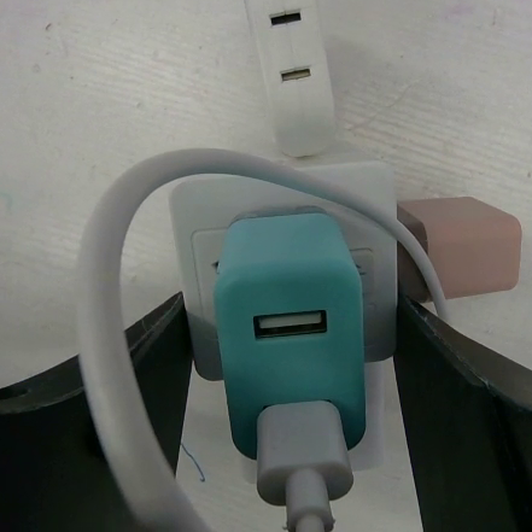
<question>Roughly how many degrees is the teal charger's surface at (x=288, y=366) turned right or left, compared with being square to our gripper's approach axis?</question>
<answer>right by 5 degrees</answer>
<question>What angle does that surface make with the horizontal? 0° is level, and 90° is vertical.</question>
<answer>13 degrees</answer>
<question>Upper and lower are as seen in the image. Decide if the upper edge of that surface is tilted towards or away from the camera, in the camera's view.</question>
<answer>towards the camera</answer>
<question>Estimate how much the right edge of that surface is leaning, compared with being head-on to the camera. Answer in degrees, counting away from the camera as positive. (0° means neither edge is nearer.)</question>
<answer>3</answer>
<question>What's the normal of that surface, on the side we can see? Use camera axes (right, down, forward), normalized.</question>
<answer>x=-0.01, y=0.27, z=-0.96</answer>
